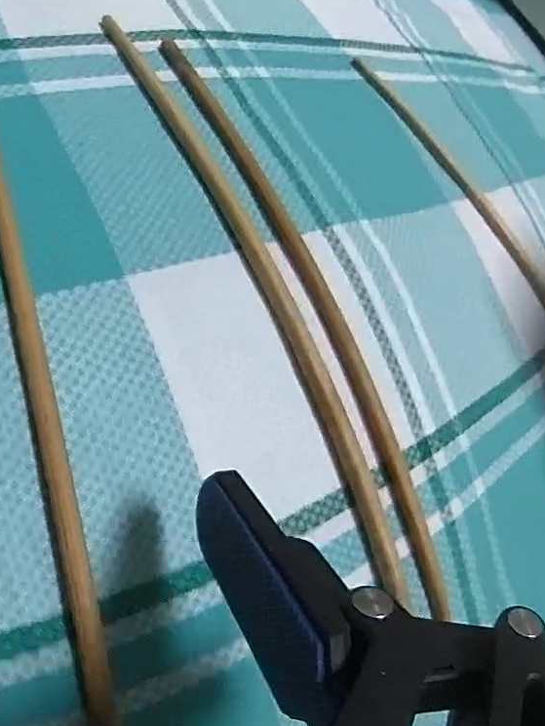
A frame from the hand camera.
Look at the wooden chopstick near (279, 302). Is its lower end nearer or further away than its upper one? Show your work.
Ends: lower (401, 611); upper (104, 17)
Axis, upper to lower (right, down, forward): x=0.43, y=0.89, z=-0.13
Result: nearer

